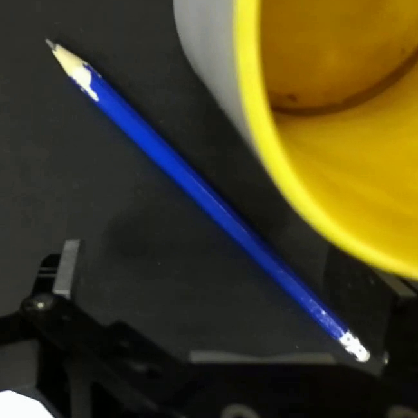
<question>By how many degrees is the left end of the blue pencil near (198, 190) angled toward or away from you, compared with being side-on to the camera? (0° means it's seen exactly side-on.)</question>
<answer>Toward me by 29 degrees</answer>
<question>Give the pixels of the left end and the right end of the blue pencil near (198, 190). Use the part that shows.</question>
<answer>(47, 39) and (368, 359)</answer>
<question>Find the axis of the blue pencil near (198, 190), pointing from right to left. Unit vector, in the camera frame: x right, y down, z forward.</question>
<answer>[-0.63, -0.64, -0.43]</answer>
